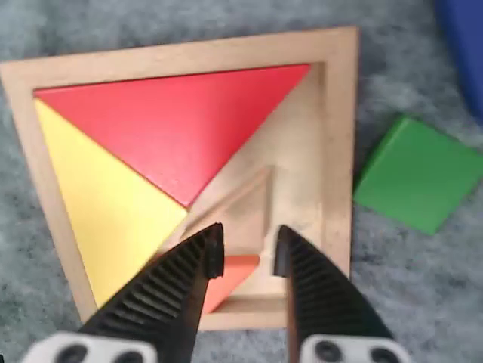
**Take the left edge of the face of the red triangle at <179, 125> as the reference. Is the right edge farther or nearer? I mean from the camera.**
nearer

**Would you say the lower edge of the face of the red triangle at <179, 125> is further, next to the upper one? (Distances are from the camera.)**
yes

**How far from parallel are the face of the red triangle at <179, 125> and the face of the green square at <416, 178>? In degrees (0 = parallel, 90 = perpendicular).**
2 degrees

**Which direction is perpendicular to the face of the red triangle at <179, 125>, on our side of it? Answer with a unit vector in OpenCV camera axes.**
[-0.08, 0.37, -0.93]

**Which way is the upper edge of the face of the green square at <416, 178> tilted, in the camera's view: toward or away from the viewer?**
toward

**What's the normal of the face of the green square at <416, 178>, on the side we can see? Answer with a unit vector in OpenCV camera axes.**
[-0.11, 0.39, -0.91]

